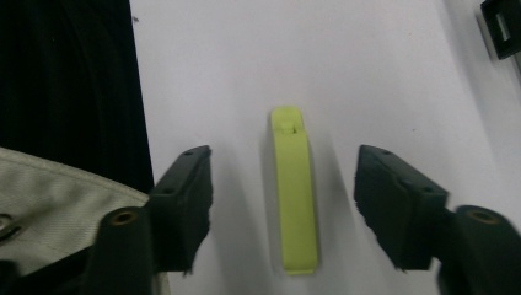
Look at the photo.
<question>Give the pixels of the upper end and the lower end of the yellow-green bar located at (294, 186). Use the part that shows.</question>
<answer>(286, 106) and (301, 274)</answer>
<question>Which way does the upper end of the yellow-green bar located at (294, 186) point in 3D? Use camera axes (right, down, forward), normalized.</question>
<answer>(-0.08, -0.99, 0.10)</answer>
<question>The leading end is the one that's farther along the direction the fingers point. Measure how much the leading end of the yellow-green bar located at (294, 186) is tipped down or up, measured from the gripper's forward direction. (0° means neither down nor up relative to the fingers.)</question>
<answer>66° up</answer>
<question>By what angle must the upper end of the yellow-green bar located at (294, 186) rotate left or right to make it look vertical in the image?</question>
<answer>turn it 5° right</answer>
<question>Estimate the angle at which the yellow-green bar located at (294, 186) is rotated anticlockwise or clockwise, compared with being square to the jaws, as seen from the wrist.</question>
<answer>5° anticlockwise</answer>
